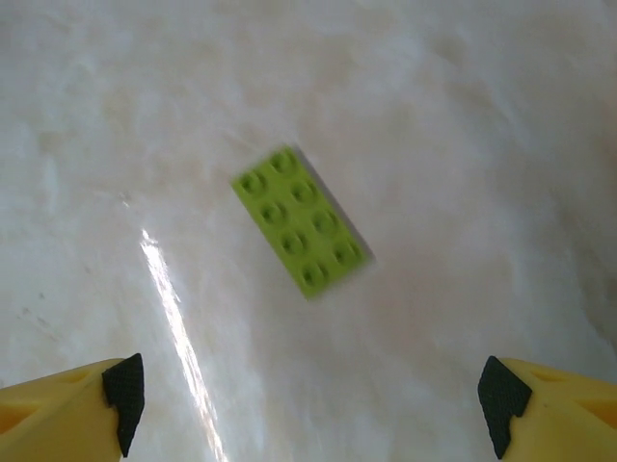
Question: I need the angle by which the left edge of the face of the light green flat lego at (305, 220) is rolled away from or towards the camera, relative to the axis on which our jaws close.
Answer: away by 2 degrees

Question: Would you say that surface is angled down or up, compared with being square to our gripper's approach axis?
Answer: up

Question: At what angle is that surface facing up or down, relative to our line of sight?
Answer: up by 10 degrees

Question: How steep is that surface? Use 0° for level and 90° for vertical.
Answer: 2 degrees

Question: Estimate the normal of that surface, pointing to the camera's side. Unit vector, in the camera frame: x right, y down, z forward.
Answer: [-0.03, -0.15, -0.99]

